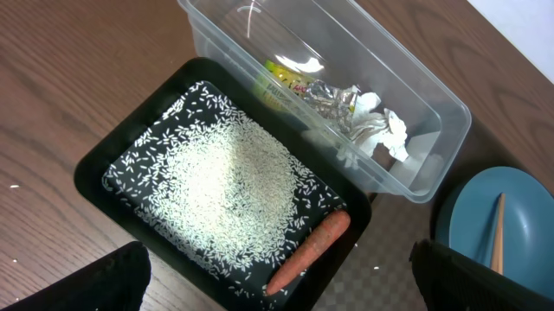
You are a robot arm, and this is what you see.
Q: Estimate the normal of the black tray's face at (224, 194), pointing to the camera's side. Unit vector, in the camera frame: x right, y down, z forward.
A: [0.24, -0.15, -0.96]
